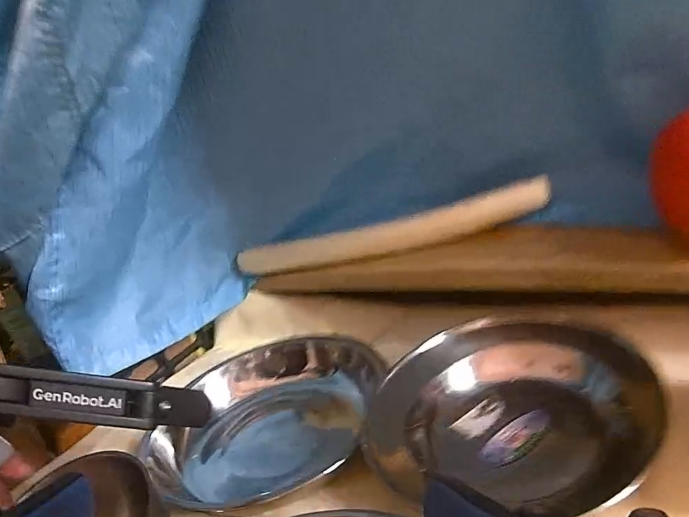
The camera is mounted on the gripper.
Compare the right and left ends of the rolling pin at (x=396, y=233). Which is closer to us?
right
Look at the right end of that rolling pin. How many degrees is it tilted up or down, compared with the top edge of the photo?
14 degrees up
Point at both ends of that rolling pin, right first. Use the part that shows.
(x=553, y=198) and (x=240, y=274)
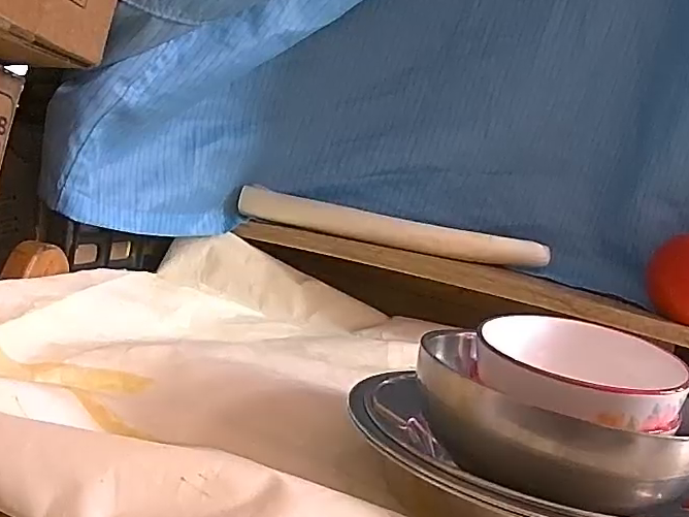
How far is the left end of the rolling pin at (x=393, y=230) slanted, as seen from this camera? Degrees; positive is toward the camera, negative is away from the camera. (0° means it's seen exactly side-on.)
6
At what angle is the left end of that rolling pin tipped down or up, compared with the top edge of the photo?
11 degrees up
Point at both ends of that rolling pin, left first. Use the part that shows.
(x=237, y=202) and (x=549, y=264)
